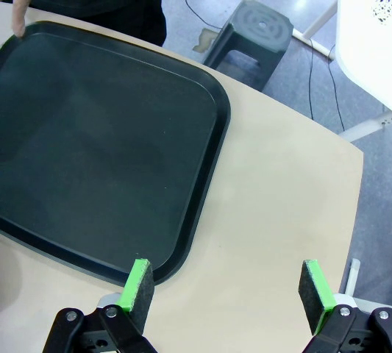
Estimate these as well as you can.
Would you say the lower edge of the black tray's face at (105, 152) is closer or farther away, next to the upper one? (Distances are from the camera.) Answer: closer
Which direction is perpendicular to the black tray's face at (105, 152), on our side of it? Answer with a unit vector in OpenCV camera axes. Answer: (0.19, -0.19, -0.96)
